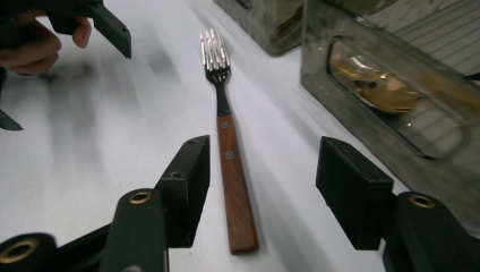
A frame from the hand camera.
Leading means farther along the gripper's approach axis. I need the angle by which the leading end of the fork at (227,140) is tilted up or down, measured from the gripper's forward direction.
32° up.
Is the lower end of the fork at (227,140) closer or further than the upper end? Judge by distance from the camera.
Closer.
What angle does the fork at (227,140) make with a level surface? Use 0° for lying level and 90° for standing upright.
3°.
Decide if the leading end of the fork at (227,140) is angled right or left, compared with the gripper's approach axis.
Left.
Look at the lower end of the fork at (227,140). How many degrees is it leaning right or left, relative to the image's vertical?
9° right.
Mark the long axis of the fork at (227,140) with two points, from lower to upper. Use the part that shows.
(245,252) and (209,30)
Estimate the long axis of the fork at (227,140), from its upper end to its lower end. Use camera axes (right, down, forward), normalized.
(0.16, 0.76, -0.63)
